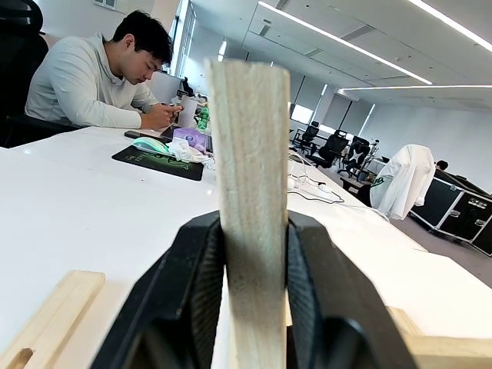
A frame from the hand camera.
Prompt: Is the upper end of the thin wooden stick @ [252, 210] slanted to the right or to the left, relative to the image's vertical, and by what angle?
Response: left by 3°

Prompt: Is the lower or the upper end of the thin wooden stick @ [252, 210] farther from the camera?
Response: lower

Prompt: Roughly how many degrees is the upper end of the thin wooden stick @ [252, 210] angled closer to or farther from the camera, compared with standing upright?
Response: farther by 3°

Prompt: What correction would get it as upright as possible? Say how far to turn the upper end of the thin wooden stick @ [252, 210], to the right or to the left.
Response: turn it right by 23°

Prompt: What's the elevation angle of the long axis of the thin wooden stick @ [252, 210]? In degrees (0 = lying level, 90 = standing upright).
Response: 67°

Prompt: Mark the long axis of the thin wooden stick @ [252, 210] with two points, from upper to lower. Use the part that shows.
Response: [244, 59] and [262, 368]

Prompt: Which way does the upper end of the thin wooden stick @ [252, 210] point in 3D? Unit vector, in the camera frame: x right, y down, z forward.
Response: [-0.06, -0.98, -0.19]

